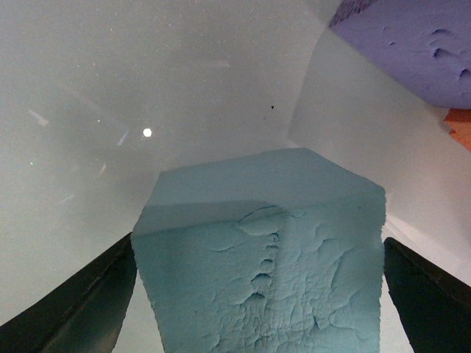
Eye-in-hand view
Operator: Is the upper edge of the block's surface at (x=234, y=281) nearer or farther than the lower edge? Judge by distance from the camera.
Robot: nearer
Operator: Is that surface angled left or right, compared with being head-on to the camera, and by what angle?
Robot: 2° right
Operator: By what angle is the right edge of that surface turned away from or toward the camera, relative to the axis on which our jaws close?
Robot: 2° away
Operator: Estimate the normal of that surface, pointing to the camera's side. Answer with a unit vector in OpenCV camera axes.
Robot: x=0.03, y=0.21, z=-0.98
